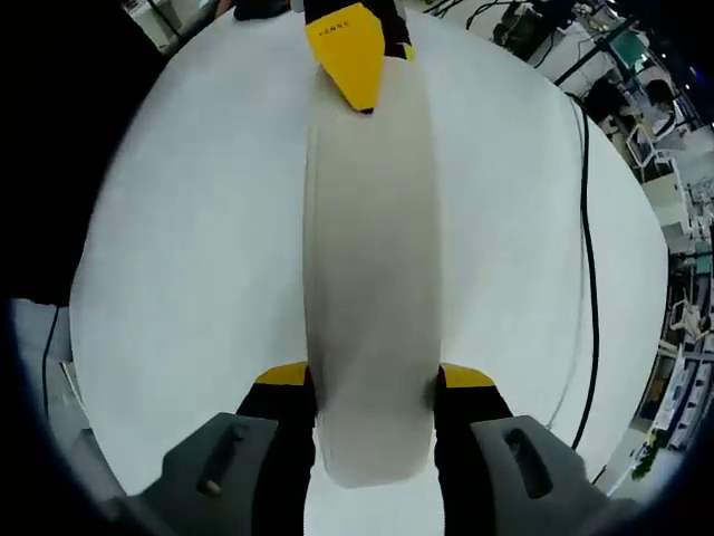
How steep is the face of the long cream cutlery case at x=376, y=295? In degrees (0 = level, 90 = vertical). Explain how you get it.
Normal (right, down, forward): x=0.03, y=-0.03, z=-1.00
Up: x=0.05, y=-0.05, z=-1.00
Result: 2°

